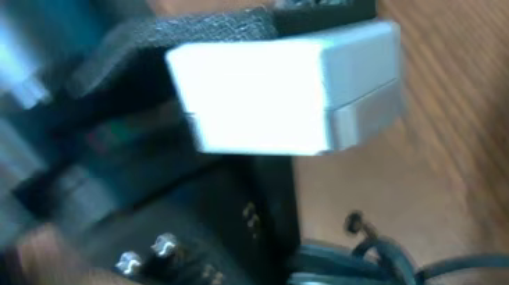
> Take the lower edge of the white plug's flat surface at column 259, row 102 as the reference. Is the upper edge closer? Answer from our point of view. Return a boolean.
True
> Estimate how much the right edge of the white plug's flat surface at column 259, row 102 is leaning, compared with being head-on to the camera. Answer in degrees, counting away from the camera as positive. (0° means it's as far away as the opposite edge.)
-36
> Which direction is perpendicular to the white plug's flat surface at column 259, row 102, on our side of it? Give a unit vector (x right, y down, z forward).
[-0.58, 0.29, -0.76]
